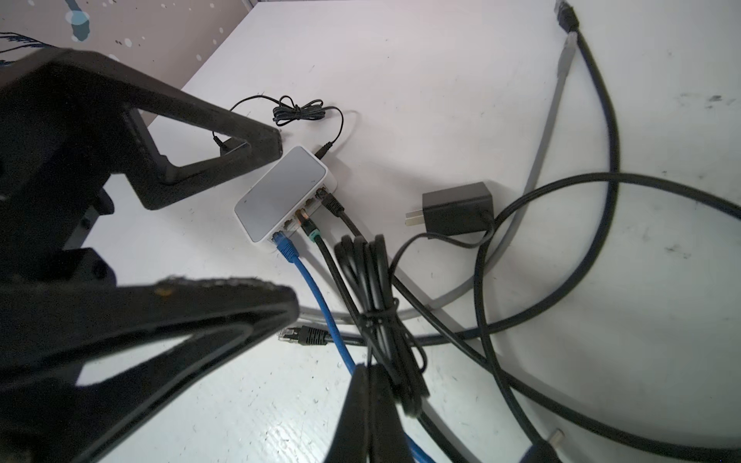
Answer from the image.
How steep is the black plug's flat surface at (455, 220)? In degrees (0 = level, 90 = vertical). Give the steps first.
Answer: Normal (right, down, forward): [-0.16, 0.56, -0.81]
Up: [-0.31, -0.41, -0.86]
Result: 59°.
